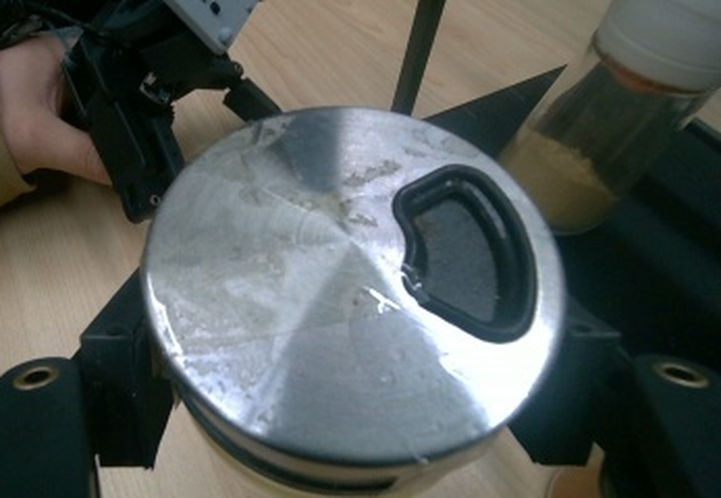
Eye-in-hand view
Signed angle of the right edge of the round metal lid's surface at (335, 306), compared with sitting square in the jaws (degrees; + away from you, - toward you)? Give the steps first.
Normal (right, down, forward): [0.17, -0.52, -0.84]
Line between the fingertips: [0.98, 0.01, 0.18]
Result: 1

